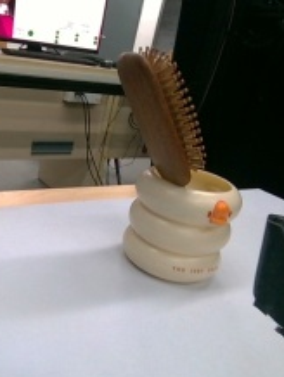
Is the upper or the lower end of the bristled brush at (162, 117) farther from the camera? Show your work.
Ends: upper (137, 47); lower (186, 185)
Axis, lower to upper (right, down, forward): (-0.34, -0.86, -0.39)
Result: Lower.

